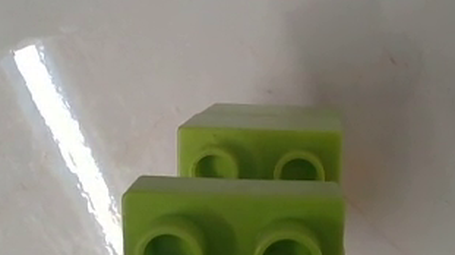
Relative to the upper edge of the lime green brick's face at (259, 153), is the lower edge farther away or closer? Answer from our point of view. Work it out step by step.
Normal (right, down, forward): [-0.05, 0.12, -0.99]
Result: Farther away.
